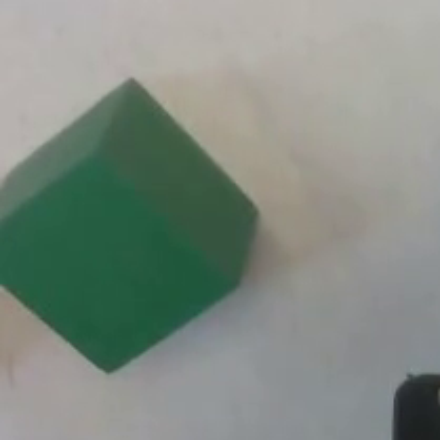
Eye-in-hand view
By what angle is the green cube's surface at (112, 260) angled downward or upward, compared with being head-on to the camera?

down by 30°

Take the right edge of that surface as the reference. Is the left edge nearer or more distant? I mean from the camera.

more distant

